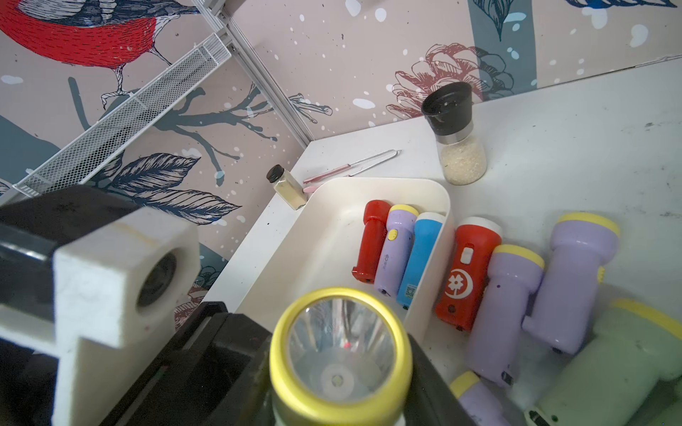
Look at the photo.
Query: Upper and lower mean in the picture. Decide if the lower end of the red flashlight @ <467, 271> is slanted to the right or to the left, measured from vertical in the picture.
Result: left
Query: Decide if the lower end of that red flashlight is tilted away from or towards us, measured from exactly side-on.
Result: towards
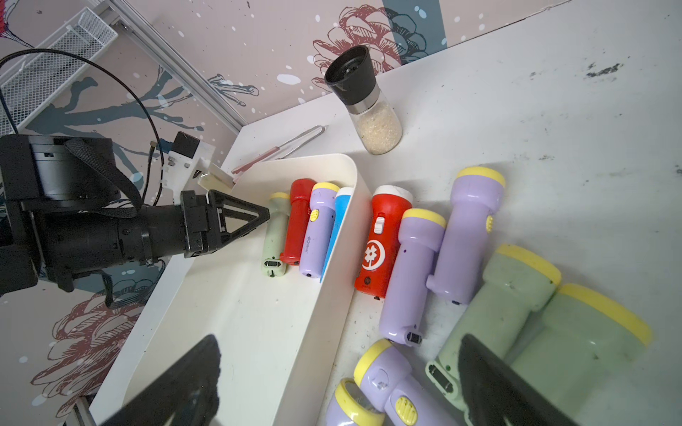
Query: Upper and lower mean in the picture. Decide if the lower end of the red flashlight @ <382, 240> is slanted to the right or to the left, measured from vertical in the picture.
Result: left
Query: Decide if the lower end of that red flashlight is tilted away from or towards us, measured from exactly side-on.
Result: towards
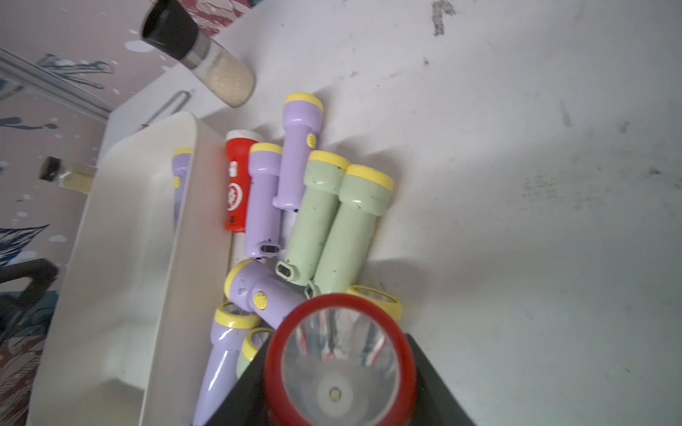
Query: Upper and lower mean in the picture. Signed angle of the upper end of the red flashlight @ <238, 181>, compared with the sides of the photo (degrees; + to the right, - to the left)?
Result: 1
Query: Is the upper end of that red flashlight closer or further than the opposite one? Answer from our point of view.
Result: further
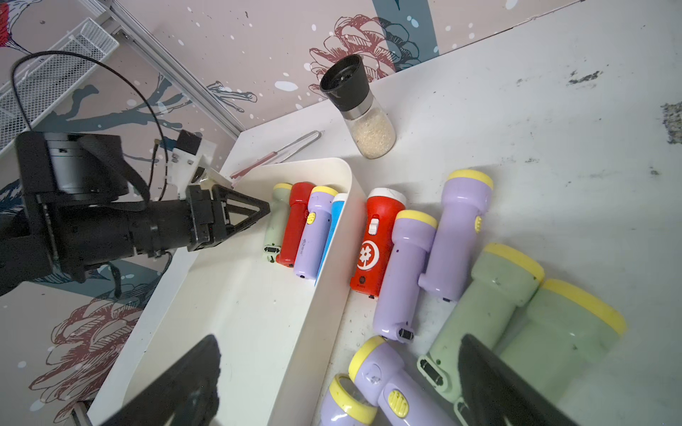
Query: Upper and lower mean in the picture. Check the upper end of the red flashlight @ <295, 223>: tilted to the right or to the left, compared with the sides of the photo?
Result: right
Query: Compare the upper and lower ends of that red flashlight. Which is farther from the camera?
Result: upper
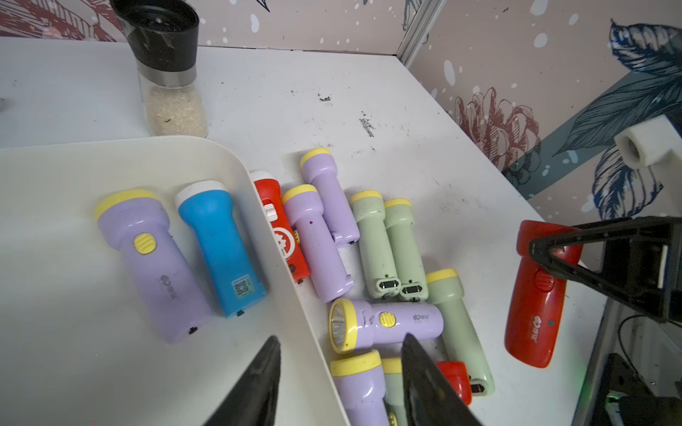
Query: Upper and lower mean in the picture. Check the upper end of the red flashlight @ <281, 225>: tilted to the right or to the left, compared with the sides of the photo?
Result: left
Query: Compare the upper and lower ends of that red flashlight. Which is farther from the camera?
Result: upper
